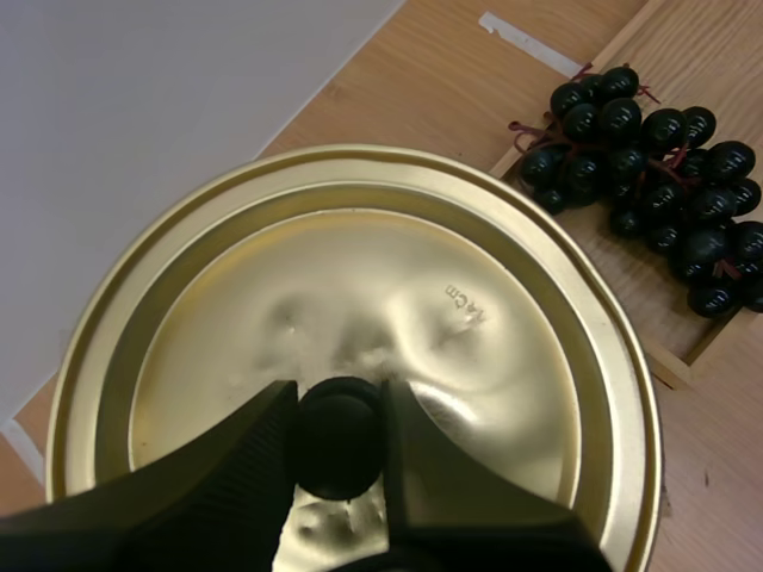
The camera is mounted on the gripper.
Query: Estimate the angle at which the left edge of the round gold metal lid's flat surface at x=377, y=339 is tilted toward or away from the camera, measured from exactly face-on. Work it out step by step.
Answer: Normal (right, down, forward): [-0.08, -0.10, -0.99]
Result: 5° away from the camera
